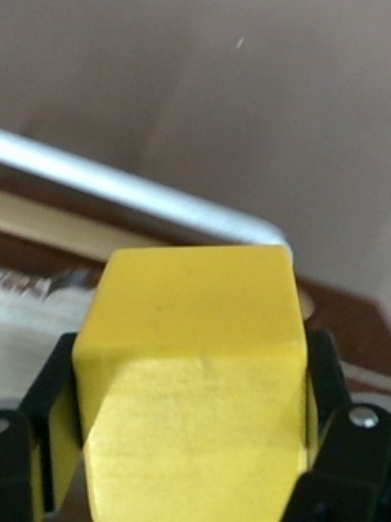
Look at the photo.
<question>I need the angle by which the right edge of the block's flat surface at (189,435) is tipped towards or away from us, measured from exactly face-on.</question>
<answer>towards by 4 degrees</answer>
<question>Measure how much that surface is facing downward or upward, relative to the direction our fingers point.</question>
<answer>down by 8 degrees</answer>
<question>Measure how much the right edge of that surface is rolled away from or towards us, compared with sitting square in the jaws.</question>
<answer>0 degrees</answer>
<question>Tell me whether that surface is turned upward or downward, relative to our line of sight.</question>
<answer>down</answer>
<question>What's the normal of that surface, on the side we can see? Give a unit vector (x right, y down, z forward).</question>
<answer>(-0.05, 0.44, -0.90)</answer>
